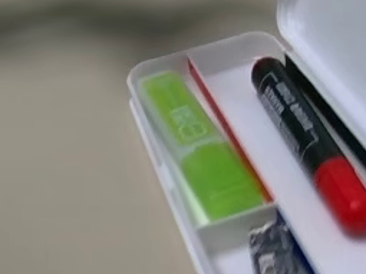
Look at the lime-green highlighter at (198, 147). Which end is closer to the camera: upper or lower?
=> lower
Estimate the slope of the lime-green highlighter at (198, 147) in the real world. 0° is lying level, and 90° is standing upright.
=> 1 deg
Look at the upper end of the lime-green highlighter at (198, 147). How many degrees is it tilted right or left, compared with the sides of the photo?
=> 32 deg left
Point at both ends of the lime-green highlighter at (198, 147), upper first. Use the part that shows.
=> (151, 73) and (241, 216)
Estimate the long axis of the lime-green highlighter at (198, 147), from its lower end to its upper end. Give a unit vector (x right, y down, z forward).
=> [-0.33, -0.53, 0.78]
